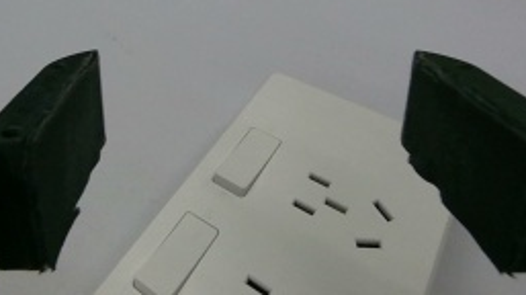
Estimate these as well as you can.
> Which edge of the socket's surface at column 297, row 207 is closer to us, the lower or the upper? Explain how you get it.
Normal (right, down, forward): [0.02, -0.59, -0.81]
Result: The lower edge.
